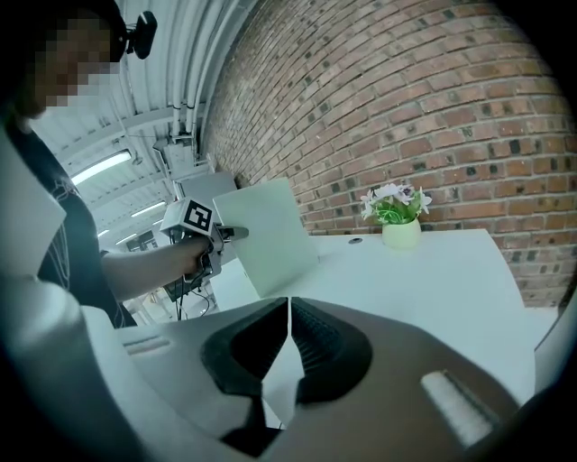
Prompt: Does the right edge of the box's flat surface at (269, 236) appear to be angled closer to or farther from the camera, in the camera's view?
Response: Farther.

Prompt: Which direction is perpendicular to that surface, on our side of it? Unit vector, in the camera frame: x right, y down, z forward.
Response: [0.45, -0.01, -0.89]

